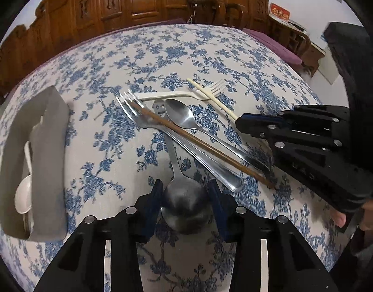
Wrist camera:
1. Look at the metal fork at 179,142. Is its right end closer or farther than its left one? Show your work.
Ends: right 244,186; left 114,98
Axis, left to right (right, down, forward): x=0.81, y=0.54, z=-0.23
Result: closer
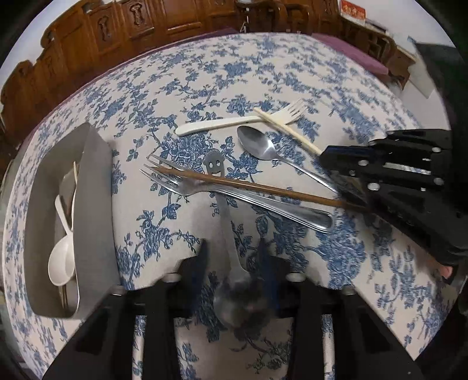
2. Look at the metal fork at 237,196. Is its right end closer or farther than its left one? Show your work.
Ends: right 335,222; left 139,171
Axis, left to right (right, down, forward): x=0.95, y=0.24, z=-0.19
Result: closer
